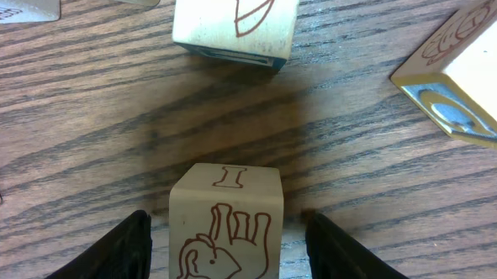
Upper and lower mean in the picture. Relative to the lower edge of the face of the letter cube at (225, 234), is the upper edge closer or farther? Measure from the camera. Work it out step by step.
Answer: Normal (right, down, forward): x=-0.05, y=0.09, z=-0.99
Result: Closer.
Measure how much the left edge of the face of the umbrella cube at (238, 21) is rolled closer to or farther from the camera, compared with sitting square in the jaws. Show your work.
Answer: Normal (right, down, forward): x=-0.06, y=0.18, z=-0.98
Line between the fingertips: x=1.00, y=0.01, z=0.04
Result: 6 degrees farther from the camera.
